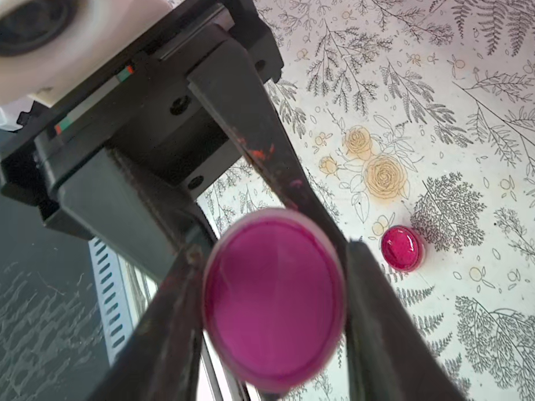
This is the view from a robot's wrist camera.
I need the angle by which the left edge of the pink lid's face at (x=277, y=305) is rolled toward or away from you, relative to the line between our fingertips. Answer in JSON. {"direction": "away", "degrees": 5}
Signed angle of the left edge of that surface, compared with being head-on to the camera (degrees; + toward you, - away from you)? -4
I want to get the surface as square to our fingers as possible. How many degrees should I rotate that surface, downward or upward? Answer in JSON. {"turn": "down", "degrees": 45}
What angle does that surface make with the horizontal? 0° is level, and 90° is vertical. 23°.
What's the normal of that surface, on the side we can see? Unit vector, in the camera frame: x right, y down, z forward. [-0.09, 0.03, -1.00]
